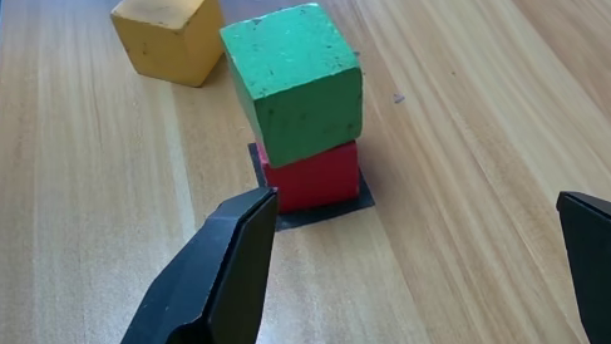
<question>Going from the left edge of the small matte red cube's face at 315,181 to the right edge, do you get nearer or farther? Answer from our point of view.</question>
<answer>Farther</answer>
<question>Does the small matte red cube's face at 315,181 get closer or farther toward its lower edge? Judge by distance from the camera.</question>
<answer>Farther</answer>
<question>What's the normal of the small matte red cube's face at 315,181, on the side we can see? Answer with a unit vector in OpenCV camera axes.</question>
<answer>[0.20, 0.77, -0.60]</answer>
